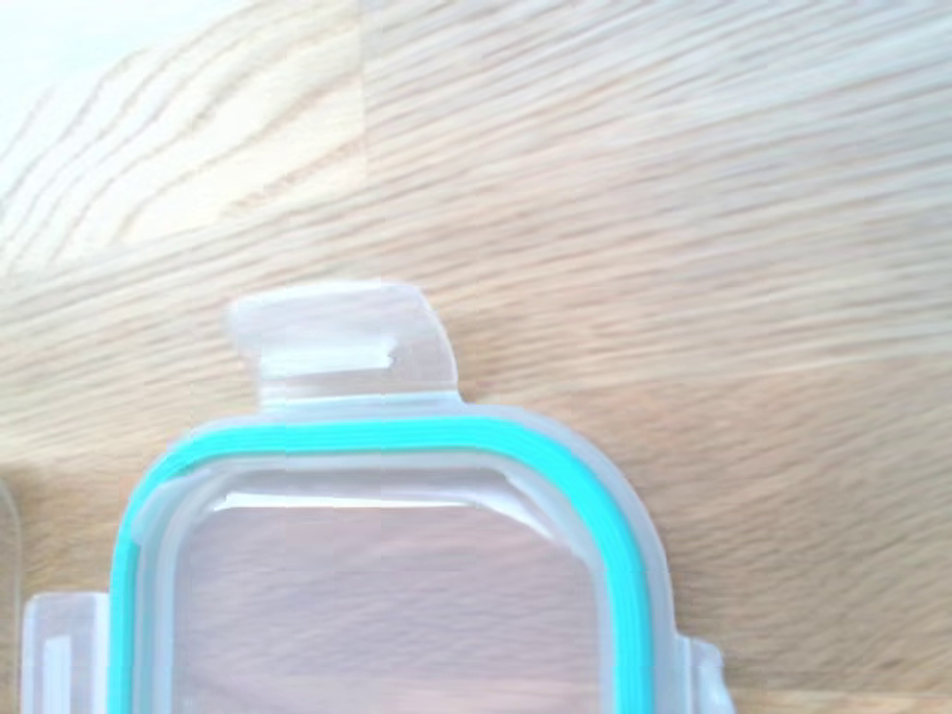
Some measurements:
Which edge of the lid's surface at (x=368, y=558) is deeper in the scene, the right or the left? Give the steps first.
Normal (right, down, forward): x=-0.47, y=-0.09, z=-0.88
Result: the left edge

